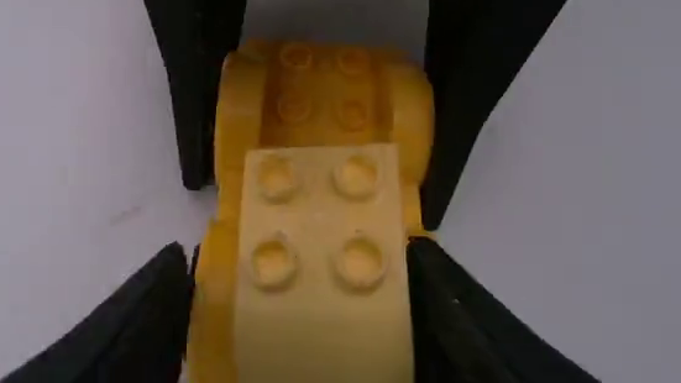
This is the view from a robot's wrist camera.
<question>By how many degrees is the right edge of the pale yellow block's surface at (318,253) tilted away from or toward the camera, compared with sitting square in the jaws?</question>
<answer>0°</answer>
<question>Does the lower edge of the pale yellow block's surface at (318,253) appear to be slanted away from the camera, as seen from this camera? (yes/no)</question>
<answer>no</answer>
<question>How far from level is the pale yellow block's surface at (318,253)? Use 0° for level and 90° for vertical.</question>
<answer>4°</answer>
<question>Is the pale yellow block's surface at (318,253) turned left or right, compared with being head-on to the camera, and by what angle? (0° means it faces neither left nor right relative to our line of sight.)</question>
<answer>2° right</answer>
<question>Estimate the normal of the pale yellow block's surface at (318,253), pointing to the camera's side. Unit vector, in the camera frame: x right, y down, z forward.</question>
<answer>x=0.07, y=-0.33, z=-0.94</answer>
